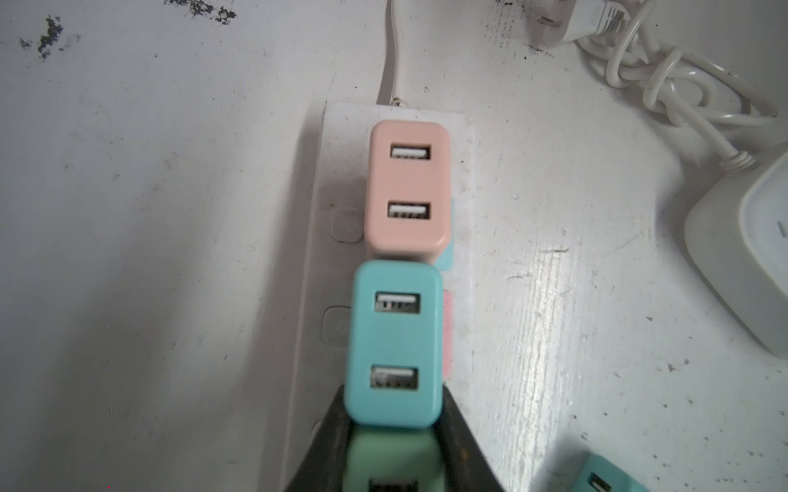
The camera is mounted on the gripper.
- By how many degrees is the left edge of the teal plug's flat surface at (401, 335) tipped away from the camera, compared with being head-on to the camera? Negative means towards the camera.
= -3
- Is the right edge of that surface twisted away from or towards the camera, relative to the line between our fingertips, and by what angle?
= 0°.
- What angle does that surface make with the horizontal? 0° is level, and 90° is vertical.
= 3°.
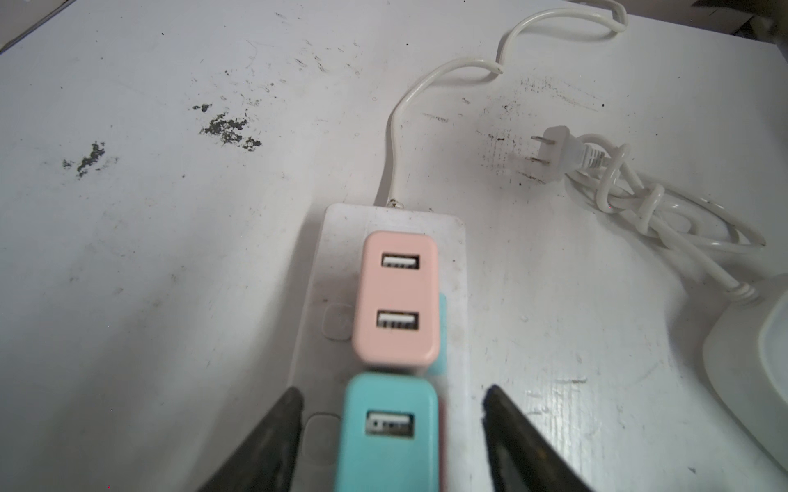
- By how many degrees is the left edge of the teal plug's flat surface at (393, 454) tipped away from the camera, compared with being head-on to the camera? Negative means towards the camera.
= -4
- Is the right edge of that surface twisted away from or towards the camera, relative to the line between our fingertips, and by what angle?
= Away from the camera by 3°.
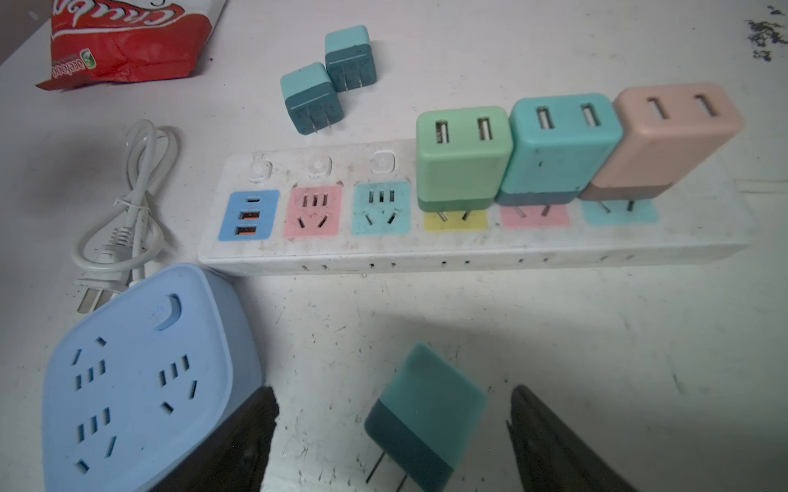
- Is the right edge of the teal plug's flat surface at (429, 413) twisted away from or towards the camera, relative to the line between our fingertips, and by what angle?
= Towards the camera by 7°.
